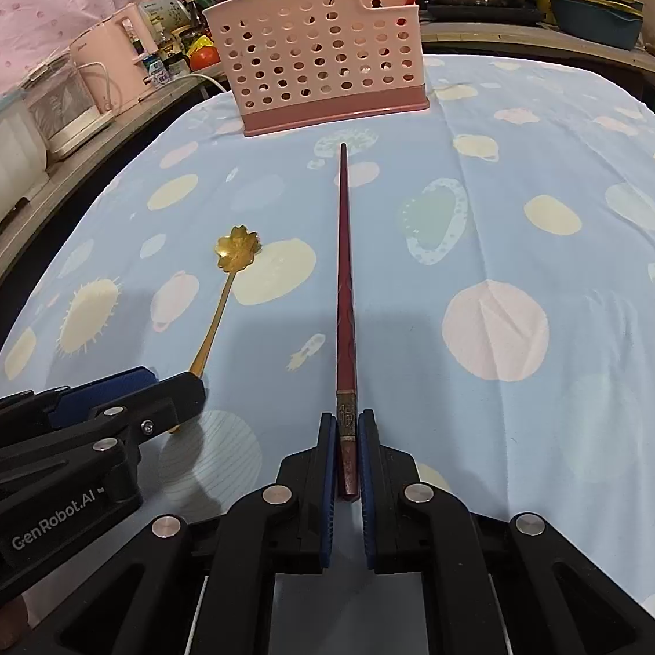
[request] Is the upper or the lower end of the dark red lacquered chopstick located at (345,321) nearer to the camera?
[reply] the lower end
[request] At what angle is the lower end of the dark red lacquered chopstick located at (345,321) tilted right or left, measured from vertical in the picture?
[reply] 1° right
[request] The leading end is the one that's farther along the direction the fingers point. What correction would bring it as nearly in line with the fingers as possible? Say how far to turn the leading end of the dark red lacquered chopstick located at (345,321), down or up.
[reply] turn it 40° down
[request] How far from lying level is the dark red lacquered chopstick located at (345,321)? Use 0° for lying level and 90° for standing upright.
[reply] 1°
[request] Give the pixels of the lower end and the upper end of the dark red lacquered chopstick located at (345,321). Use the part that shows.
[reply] (349,500) and (342,143)
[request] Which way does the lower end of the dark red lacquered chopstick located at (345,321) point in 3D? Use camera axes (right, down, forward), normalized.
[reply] (-0.02, 0.80, -0.60)
